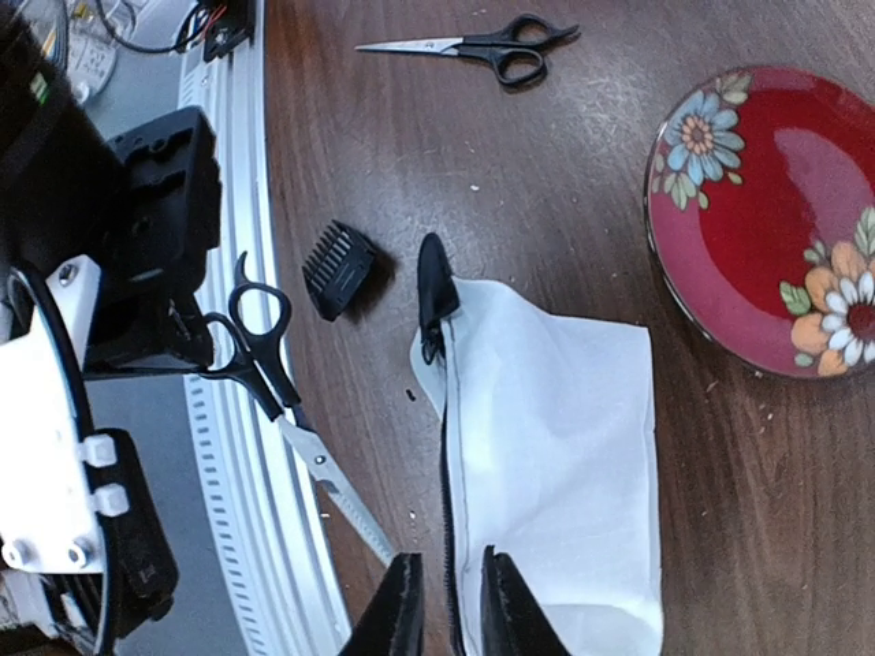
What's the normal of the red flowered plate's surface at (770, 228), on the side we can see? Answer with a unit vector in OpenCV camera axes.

x=-0.42, y=-0.07, z=-0.90

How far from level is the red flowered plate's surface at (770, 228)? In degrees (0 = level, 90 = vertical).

0 degrees

